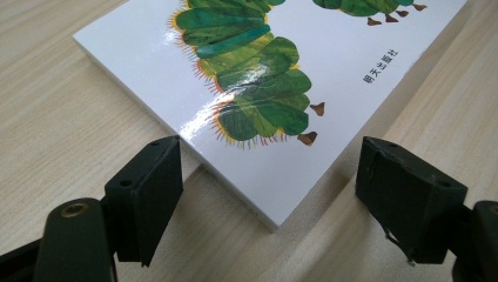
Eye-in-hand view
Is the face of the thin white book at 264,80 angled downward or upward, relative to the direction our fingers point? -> Upward.
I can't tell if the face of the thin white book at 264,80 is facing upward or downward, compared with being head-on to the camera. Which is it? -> Upward.
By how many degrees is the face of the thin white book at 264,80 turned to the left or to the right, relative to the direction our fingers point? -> 1 degree to the right.
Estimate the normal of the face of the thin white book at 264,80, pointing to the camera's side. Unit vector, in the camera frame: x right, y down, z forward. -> (0.02, -0.41, -0.91)
